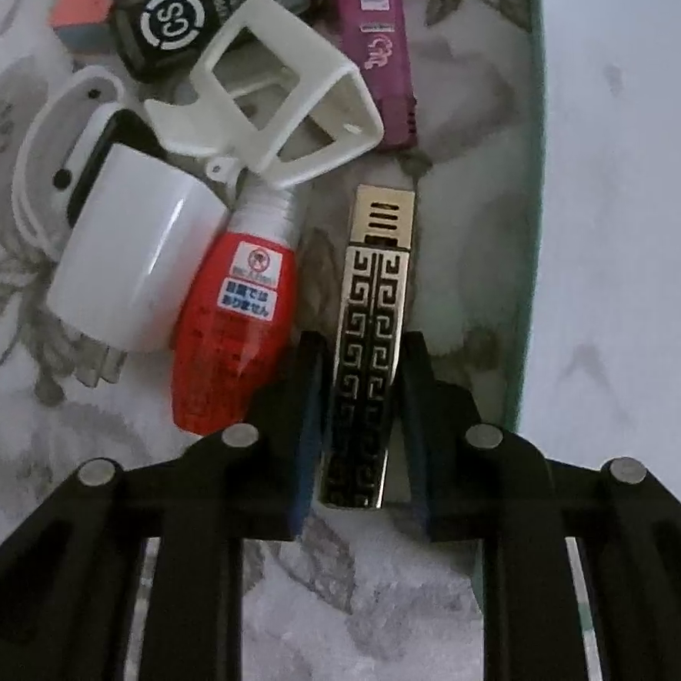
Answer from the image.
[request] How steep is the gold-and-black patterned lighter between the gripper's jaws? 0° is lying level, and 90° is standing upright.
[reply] 1 degree
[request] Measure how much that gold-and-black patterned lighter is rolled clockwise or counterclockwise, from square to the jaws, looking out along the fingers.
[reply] clockwise by 8 degrees
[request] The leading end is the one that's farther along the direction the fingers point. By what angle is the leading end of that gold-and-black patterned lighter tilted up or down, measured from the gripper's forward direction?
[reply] up by 60 degrees
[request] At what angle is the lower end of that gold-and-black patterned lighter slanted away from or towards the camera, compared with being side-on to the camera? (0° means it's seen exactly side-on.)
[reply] 0 degrees
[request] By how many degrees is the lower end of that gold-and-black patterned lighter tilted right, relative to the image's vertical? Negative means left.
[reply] -7
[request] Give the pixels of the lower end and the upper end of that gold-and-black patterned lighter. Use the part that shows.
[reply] (348,507) and (386,187)
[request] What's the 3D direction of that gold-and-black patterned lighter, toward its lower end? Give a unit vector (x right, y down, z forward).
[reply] x=-0.12, y=0.99, z=-0.01
